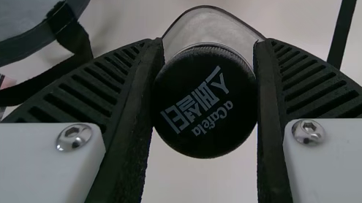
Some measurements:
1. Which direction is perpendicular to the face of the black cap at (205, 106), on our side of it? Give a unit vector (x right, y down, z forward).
(-0.14, 0.34, -0.93)
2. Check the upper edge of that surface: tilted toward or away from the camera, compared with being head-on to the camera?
toward
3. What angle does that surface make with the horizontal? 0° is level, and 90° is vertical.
13 deg
